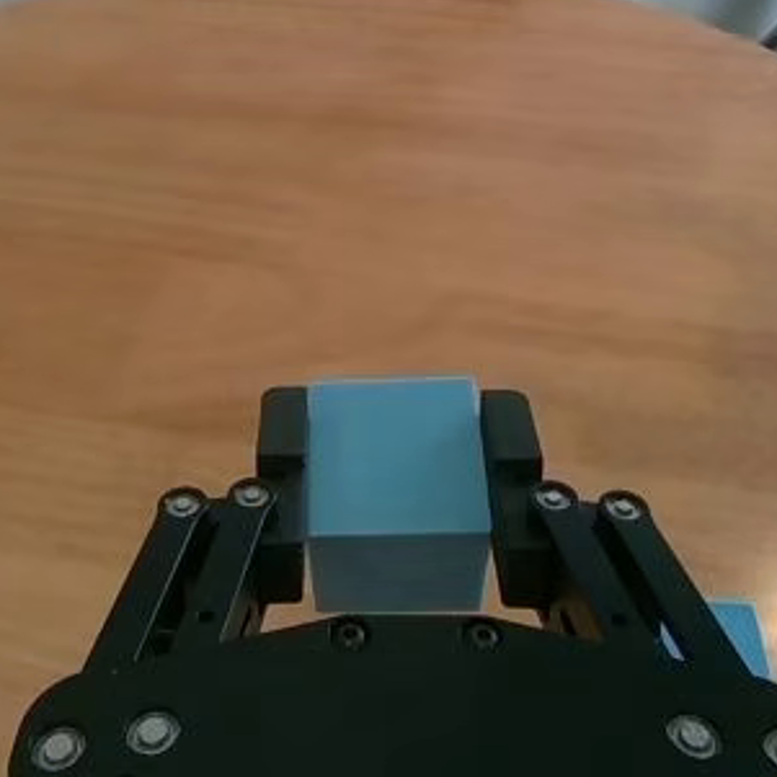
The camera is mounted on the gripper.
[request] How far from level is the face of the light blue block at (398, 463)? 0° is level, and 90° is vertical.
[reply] 1 deg
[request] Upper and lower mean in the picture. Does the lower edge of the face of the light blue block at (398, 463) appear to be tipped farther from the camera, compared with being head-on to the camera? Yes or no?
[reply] no
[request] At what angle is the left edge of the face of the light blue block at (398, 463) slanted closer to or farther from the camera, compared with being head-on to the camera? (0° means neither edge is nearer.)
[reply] 0 deg
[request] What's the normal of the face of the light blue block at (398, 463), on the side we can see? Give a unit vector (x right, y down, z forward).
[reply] [-0.01, -0.61, -0.79]
